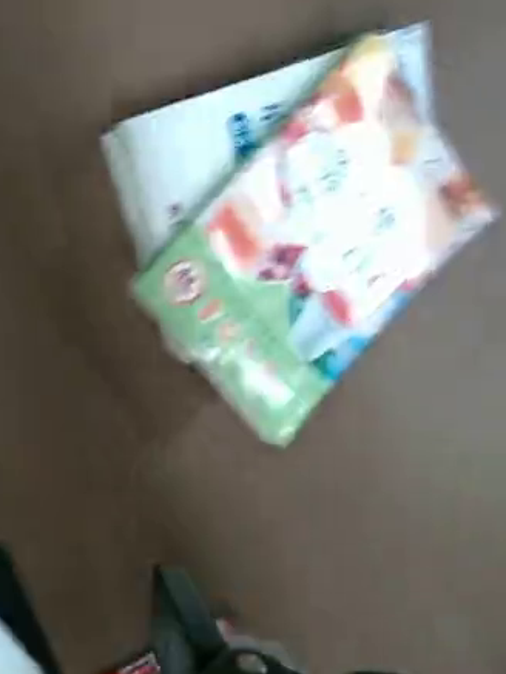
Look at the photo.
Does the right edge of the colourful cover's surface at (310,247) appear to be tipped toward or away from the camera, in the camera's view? Away from the camera
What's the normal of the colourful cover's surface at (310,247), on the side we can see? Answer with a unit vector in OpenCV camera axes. (0.58, 0.11, -0.80)
